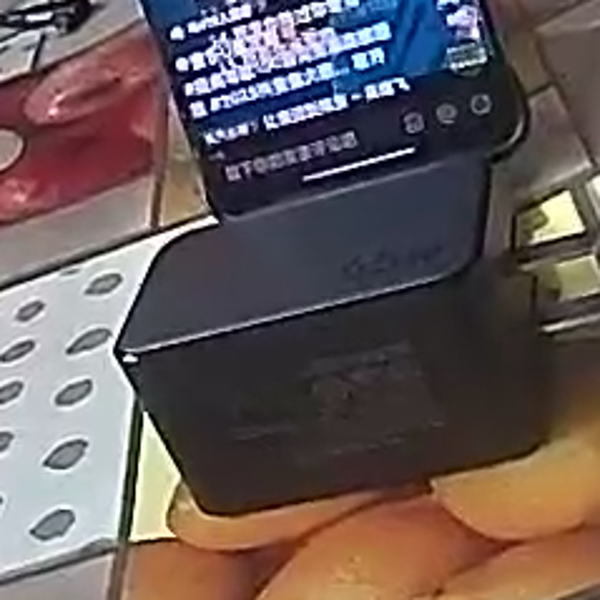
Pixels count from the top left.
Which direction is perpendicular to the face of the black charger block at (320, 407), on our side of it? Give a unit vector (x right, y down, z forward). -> (-0.20, 0.51, -0.84)
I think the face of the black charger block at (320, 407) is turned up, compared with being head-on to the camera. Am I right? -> no
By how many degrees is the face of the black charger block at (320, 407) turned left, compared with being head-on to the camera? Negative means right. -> 13
